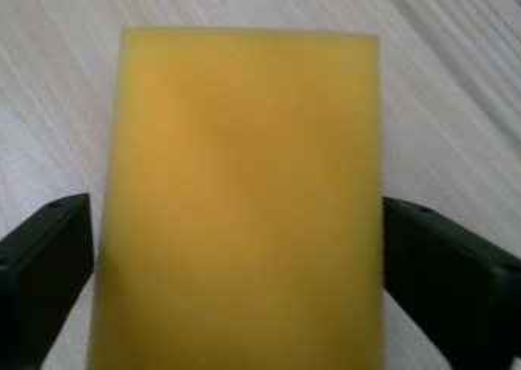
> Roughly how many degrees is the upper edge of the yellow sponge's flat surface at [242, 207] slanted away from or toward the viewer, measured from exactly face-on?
away from the viewer by 1°
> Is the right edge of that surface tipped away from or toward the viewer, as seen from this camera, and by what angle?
away from the viewer by 7°
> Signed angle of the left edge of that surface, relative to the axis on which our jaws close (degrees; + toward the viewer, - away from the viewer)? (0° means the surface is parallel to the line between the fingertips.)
-1
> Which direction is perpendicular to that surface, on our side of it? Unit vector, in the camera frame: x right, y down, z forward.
x=0.17, y=-0.08, z=-0.98
